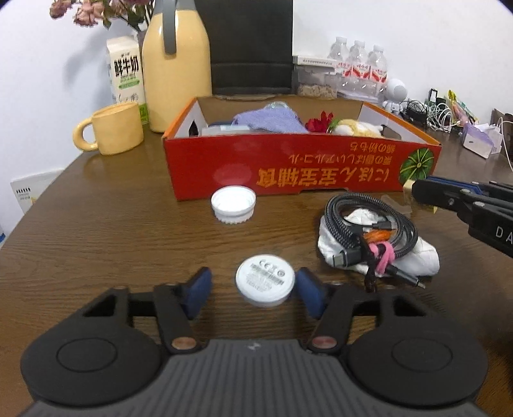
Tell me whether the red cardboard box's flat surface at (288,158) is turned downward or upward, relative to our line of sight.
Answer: down
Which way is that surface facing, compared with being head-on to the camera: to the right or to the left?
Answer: right
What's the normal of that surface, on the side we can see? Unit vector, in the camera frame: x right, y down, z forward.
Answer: (0.10, 0.63, -0.77)
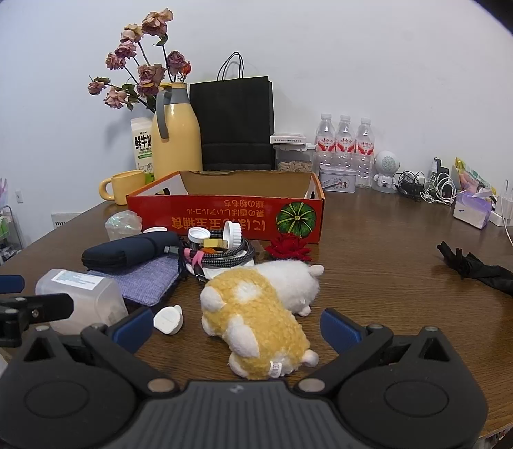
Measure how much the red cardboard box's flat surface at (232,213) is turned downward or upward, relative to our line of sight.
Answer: down by 22°
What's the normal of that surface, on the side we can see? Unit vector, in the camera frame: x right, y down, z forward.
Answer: (-0.15, 0.40, -0.90)
